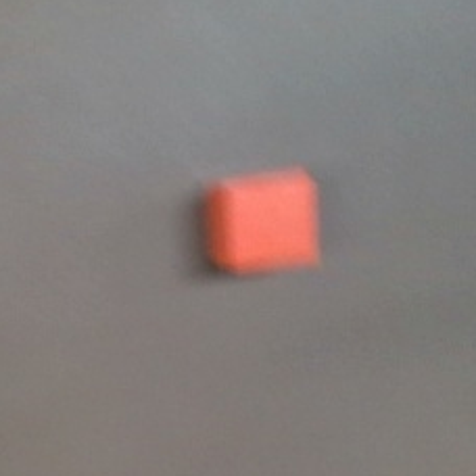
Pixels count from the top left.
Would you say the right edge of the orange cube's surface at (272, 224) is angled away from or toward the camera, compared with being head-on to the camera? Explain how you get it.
Normal (right, down, forward): x=0.27, y=0.03, z=-0.96
Result: Away from the camera.

